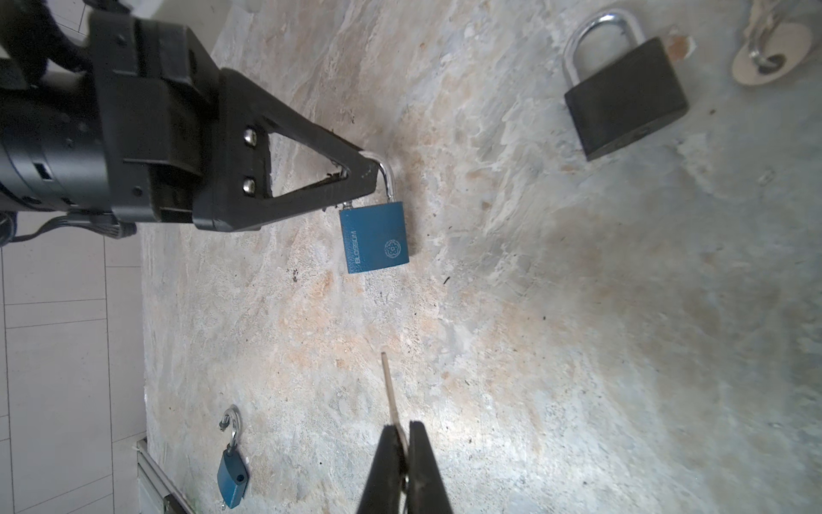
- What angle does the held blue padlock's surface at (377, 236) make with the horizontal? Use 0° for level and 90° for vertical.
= 54°
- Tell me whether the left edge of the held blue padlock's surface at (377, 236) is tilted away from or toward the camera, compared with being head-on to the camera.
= Toward the camera
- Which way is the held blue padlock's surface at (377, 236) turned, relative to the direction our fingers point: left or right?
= Right
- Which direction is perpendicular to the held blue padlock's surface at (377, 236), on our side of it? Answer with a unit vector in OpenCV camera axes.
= x=0.34, y=0.03, z=-0.94
